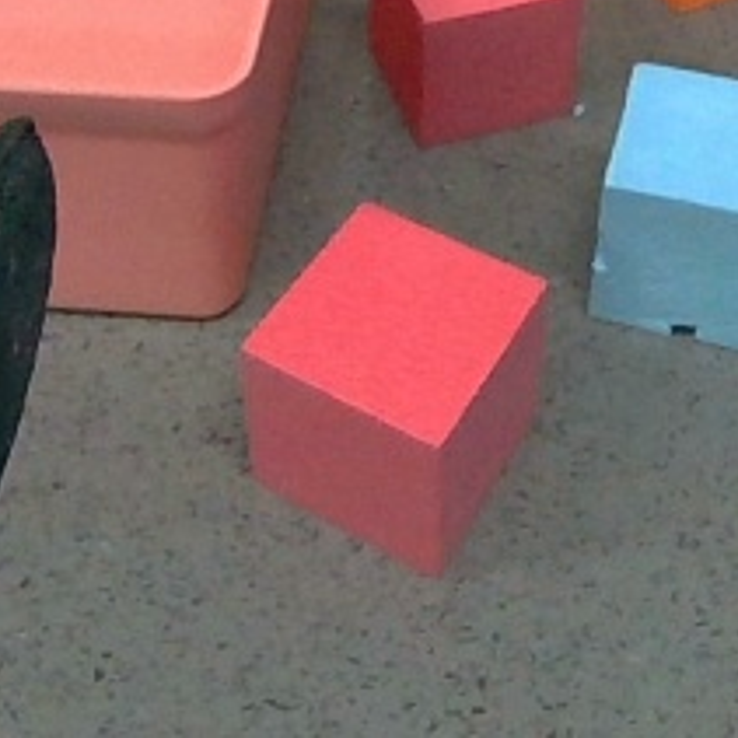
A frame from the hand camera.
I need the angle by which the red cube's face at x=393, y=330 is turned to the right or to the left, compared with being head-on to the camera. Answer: 1 degree right
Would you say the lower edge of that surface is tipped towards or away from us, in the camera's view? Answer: towards
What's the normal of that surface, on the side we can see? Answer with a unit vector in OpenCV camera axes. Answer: x=0.00, y=-0.60, z=-0.80
